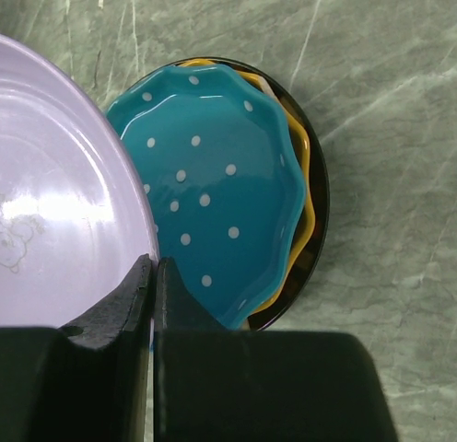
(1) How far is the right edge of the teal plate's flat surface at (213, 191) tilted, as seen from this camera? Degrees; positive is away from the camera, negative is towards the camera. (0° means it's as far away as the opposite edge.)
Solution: -31
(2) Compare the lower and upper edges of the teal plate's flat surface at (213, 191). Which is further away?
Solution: upper
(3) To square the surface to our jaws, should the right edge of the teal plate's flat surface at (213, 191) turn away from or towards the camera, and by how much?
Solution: turn it away from the camera by 36 deg
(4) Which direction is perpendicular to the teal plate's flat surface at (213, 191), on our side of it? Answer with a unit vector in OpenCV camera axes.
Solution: x=-0.47, y=-0.09, z=-0.88
